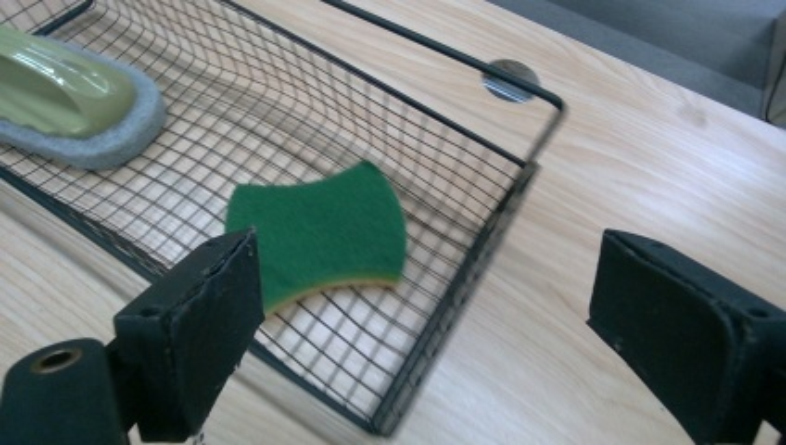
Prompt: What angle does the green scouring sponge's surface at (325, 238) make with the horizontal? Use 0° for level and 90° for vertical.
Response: 3 degrees

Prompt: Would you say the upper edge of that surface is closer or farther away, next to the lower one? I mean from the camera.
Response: Farther away

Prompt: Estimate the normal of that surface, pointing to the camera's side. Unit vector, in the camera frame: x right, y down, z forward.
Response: [0.05, -0.48, -0.88]

